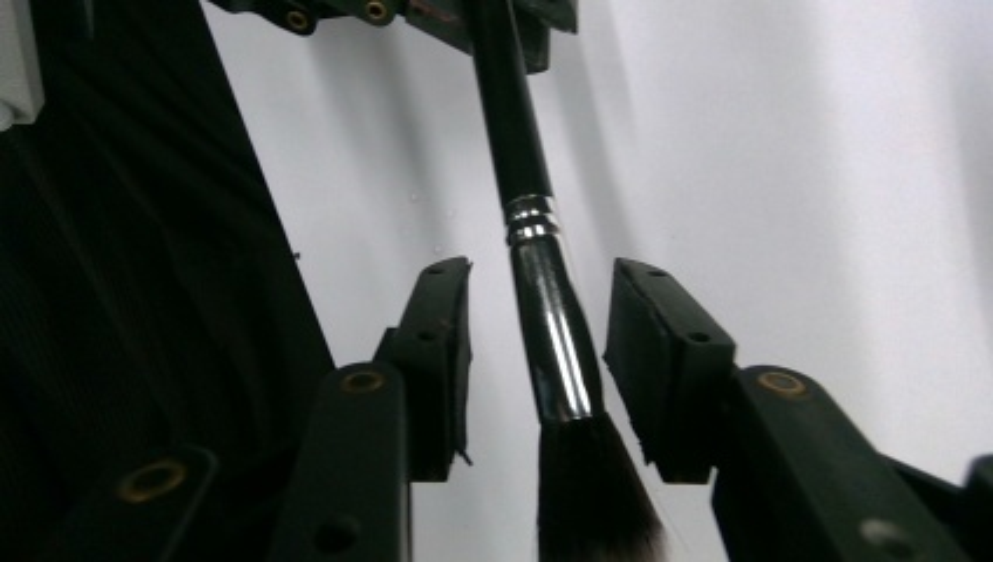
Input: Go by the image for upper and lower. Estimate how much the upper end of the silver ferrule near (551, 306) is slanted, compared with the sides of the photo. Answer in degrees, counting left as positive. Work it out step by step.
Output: Ends: upper (524, 198); lower (579, 417)
Result: 14
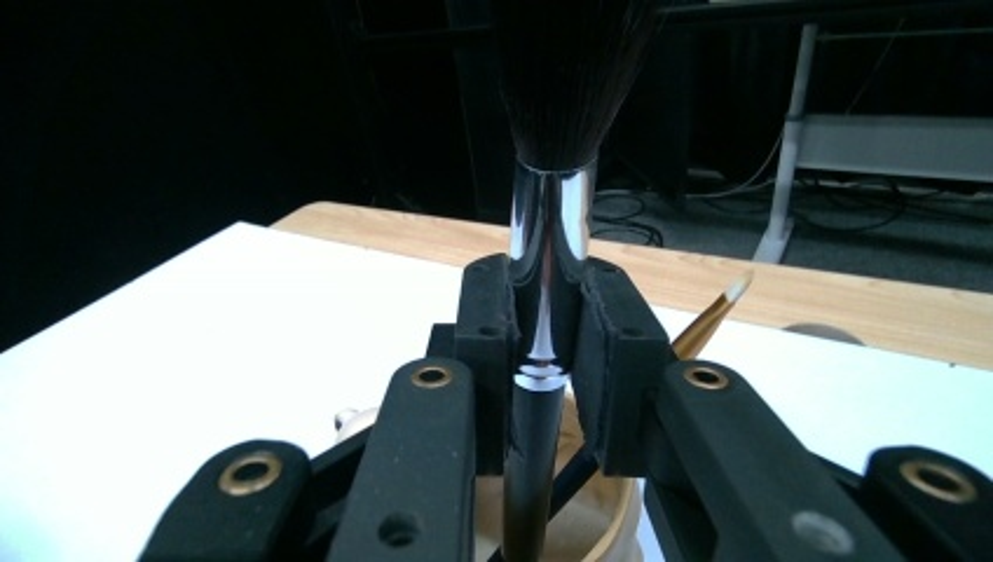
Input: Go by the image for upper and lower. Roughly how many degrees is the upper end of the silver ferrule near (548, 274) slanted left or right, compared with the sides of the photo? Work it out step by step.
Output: Ends: upper (551, 161); lower (544, 385)
Result: right by 2 deg
